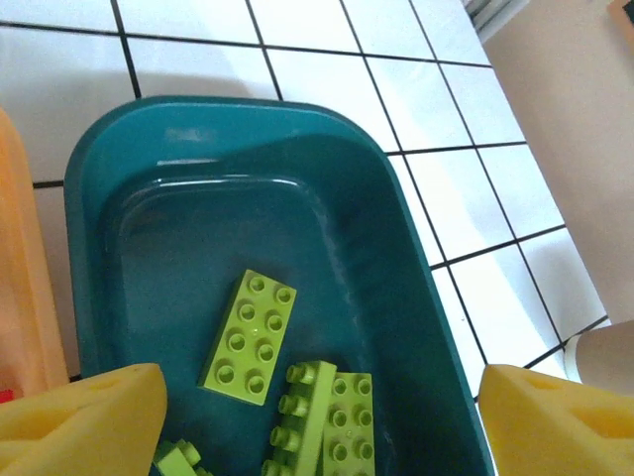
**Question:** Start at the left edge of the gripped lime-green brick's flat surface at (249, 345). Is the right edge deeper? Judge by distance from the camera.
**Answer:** yes

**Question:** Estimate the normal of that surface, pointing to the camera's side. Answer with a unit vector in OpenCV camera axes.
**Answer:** [0.44, -0.31, -0.84]

